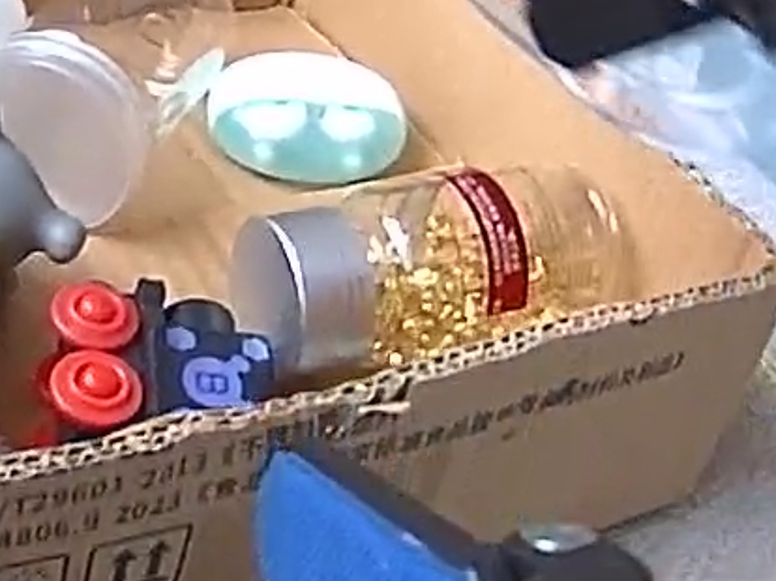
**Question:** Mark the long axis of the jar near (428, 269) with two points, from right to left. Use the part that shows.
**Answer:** (622, 214) and (231, 320)

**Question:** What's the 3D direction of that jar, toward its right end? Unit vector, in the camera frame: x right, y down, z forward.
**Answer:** (0.86, -0.22, 0.46)

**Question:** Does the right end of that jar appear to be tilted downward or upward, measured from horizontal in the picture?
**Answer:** up

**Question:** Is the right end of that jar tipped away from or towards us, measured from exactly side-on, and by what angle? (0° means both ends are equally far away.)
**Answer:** 30 deg away

